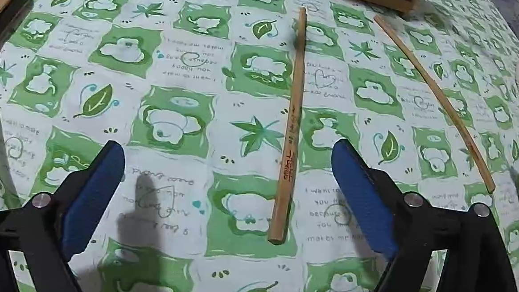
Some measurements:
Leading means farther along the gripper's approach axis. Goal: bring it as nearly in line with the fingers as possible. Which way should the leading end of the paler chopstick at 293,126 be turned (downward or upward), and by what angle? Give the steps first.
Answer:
Ends: upper 302,7; lower 274,243
Axis, lower to upper (right, down, forward): [0.17, -0.85, 0.50]
Fingers: [-0.11, -0.52, 0.84]
Result: Turn it down by 29 deg.
